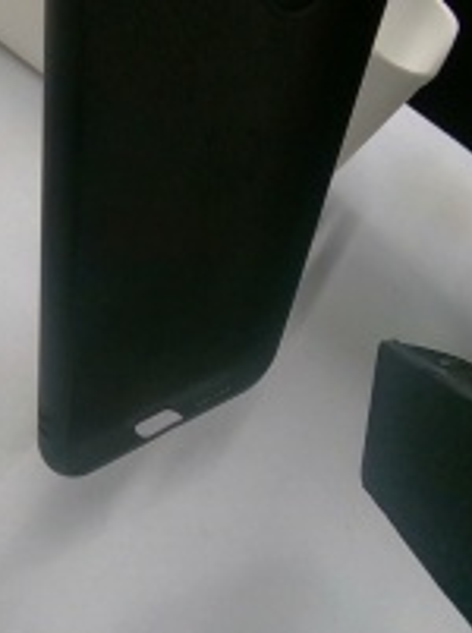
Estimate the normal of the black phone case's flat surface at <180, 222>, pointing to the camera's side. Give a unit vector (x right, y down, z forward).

(0.69, 0.46, -0.55)

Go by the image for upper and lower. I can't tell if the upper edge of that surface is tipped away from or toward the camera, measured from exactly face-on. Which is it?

Toward

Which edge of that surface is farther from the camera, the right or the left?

Right

